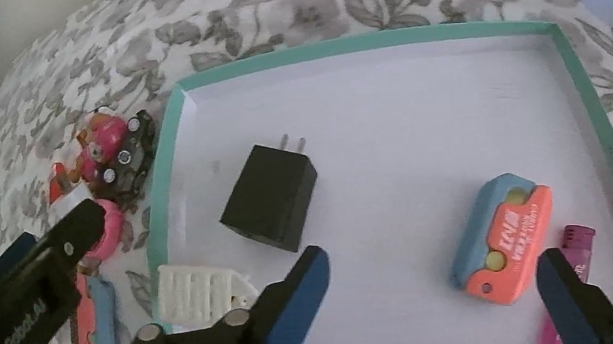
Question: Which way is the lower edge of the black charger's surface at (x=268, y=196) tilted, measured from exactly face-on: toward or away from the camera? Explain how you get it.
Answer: Normal (right, down, forward): x=-0.27, y=-0.43, z=-0.86
Result: Toward

